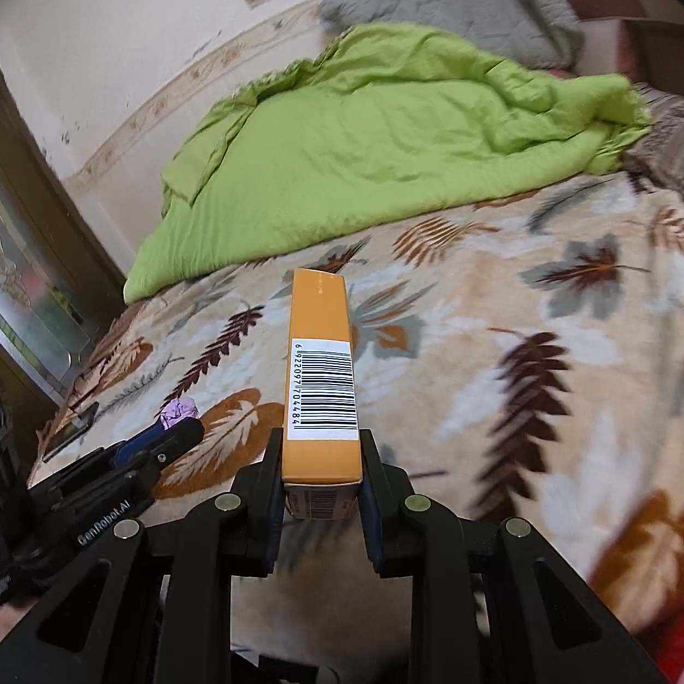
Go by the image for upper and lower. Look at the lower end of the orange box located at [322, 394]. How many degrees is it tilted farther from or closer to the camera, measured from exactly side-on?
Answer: 34° closer to the camera
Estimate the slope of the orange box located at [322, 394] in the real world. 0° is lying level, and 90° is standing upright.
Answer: 14°
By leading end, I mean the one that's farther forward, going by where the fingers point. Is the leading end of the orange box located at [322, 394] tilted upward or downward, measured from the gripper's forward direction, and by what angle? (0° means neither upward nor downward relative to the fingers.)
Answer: 39° upward
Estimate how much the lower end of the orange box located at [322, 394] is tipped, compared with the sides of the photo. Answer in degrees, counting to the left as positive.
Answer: 0
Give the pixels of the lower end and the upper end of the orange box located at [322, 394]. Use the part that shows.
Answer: [321, 518] and [322, 269]
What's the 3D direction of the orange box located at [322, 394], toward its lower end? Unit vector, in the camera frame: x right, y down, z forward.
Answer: (0.03, 0.79, -0.61)
